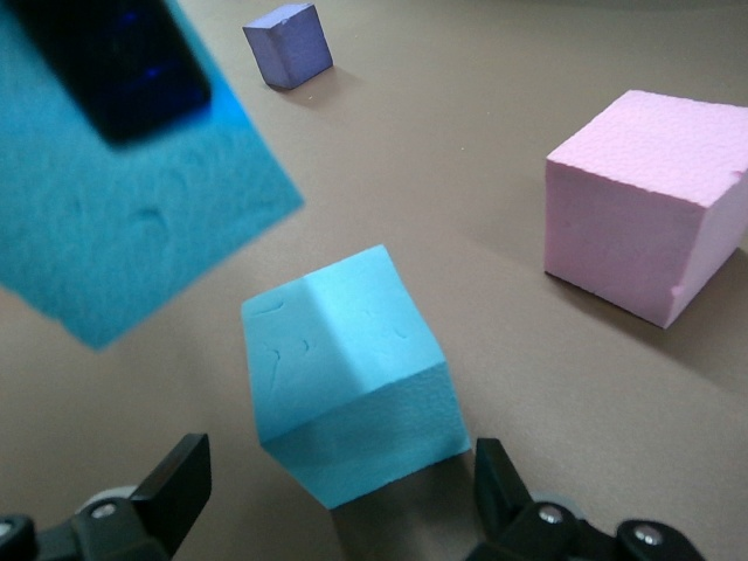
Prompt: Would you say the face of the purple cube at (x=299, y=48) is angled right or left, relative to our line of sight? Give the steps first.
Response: Normal (right, down, forward): (0.67, 0.40, -0.63)
Result: right

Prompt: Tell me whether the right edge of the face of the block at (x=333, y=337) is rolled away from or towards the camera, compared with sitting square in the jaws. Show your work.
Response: Normal (right, down, forward): (-0.24, -0.68, -0.69)
Line between the fingertips: (1.00, -0.01, 0.00)
Result: towards the camera

